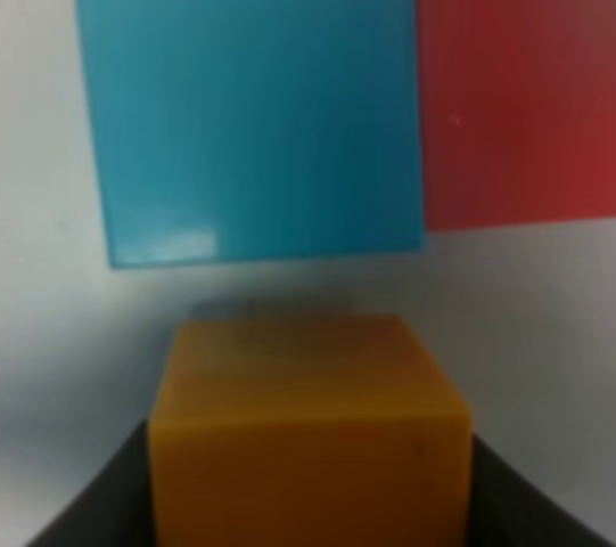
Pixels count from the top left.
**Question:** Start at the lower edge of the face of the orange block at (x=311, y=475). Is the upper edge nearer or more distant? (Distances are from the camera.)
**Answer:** Nearer

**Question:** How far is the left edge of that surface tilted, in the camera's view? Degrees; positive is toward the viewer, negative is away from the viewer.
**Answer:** 7

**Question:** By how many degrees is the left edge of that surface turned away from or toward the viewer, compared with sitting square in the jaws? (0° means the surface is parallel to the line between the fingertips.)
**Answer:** 1 degree toward the viewer

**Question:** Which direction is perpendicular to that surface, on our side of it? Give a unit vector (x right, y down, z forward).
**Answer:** (0.10, 0.24, -0.97)

